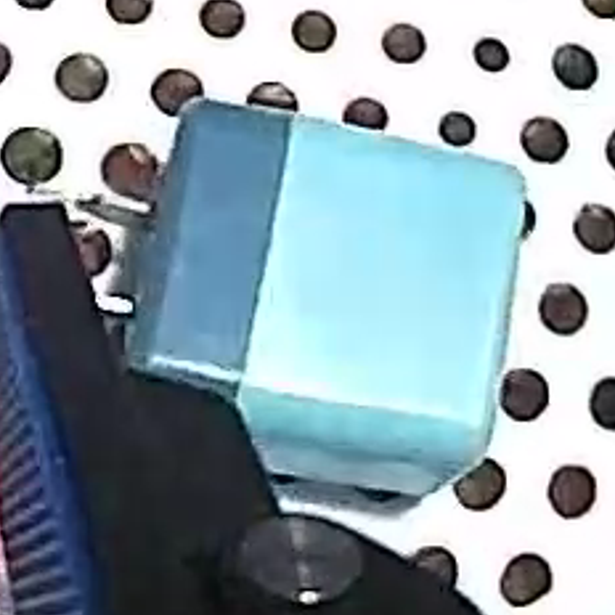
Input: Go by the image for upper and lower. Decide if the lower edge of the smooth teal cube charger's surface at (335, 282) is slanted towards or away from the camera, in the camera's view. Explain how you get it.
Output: Normal (right, down, forward): x=0.27, y=-0.31, z=-0.91
Result: towards the camera
